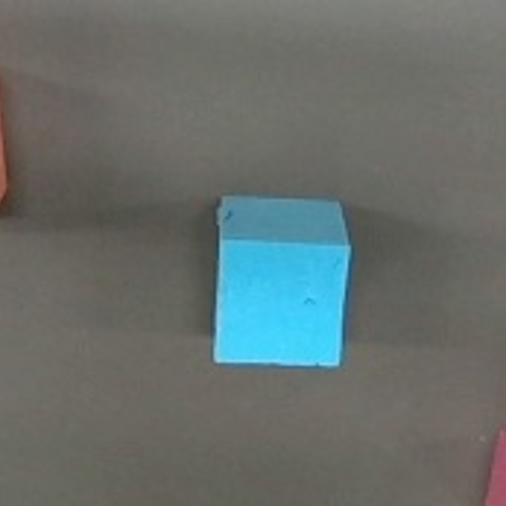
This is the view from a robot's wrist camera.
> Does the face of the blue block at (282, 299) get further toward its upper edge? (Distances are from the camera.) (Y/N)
N
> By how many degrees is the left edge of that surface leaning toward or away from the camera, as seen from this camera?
Toward by 4°.
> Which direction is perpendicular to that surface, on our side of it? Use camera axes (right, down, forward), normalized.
[0.05, 0.38, -0.92]
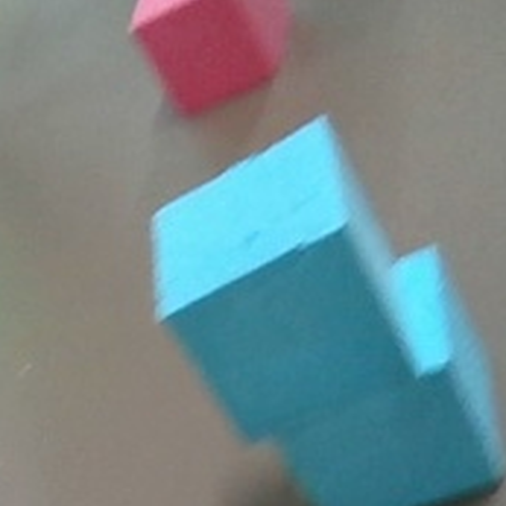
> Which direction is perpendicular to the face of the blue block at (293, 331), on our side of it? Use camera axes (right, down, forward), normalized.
[0.08, 0.60, -0.79]
